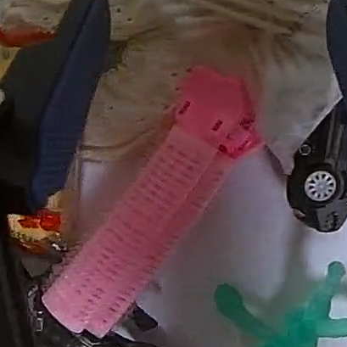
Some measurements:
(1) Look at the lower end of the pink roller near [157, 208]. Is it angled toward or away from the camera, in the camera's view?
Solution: Away.
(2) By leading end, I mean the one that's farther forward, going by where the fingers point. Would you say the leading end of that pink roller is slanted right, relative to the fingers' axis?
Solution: Yes.
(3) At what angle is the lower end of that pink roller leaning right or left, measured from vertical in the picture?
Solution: 37 deg left.
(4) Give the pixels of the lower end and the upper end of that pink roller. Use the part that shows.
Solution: [63, 326] and [245, 81]
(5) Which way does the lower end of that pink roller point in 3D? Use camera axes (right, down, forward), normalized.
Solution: [-0.56, 0.83, 0.07]
